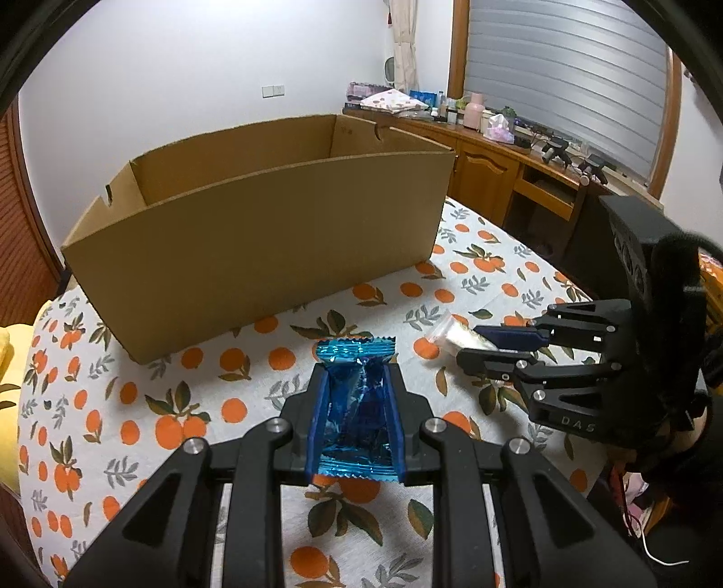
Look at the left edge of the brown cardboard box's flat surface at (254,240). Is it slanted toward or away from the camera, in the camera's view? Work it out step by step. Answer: Normal (right, down, forward): [0.51, 0.65, -0.57]
Result: toward
